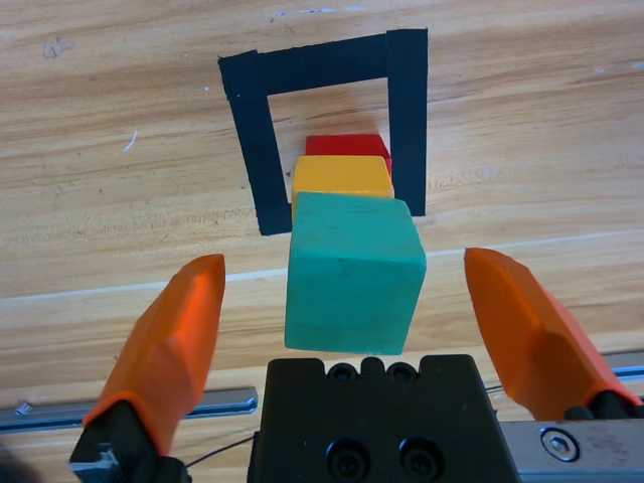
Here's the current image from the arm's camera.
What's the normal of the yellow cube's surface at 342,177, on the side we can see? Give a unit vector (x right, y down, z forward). [-0.04, -0.83, -0.56]
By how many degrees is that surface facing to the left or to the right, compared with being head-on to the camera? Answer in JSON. {"direction": "left", "degrees": 2}
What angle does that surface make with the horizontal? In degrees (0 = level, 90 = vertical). 88 degrees
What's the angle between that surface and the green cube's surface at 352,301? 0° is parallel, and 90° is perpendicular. 87 degrees
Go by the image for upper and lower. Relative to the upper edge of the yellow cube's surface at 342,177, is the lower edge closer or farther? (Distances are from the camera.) closer
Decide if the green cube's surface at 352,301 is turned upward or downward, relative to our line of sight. down
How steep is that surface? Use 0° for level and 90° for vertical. 1 degree
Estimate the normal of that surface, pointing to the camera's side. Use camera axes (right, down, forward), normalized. [-0.01, 0.51, -0.86]
